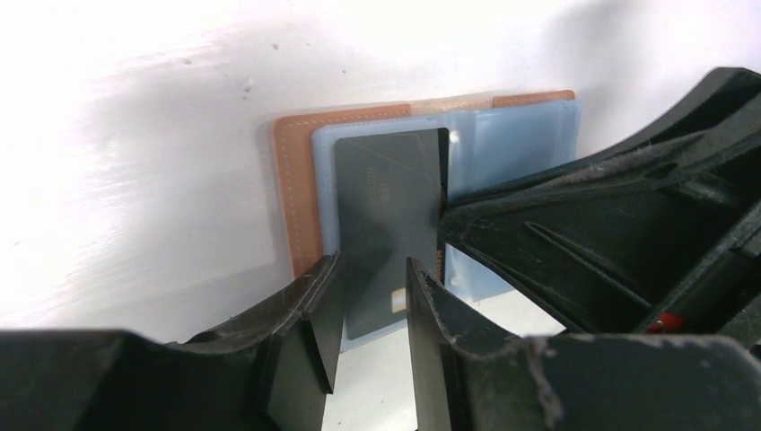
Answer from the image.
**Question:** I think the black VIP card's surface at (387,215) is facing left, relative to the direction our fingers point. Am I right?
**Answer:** No

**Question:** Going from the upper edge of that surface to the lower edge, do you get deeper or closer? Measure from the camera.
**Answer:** Deeper

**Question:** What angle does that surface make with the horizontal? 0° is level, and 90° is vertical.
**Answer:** 2°

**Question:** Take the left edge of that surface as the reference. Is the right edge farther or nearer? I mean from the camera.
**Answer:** Farther

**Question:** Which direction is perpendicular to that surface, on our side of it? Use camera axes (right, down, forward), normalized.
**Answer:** [0.45, 0.28, -0.85]

